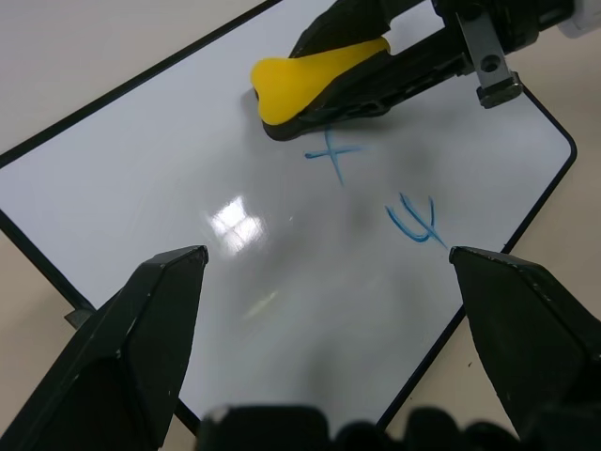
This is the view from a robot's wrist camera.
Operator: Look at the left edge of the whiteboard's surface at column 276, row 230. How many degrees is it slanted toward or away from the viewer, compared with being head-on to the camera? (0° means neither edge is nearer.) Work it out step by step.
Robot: Normal (right, down, forward): x=0.27, y=-0.26, z=-0.93
Result: toward the viewer by 13°
